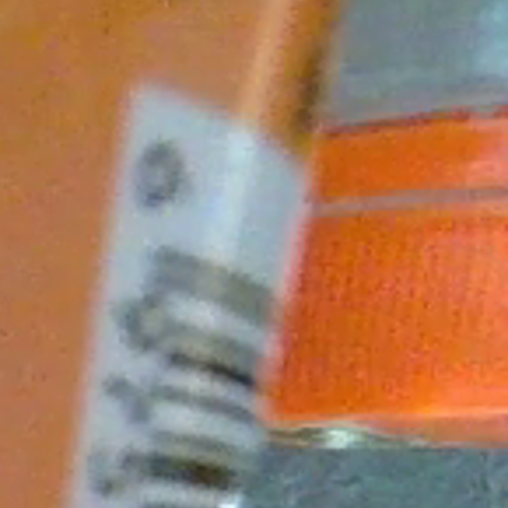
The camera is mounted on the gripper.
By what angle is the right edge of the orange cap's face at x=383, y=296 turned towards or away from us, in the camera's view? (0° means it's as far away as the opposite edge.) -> 4 degrees towards us
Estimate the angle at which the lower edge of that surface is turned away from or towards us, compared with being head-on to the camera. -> 2 degrees towards us
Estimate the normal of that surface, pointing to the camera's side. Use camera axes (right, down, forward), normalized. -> x=-0.14, y=-0.07, z=-0.99
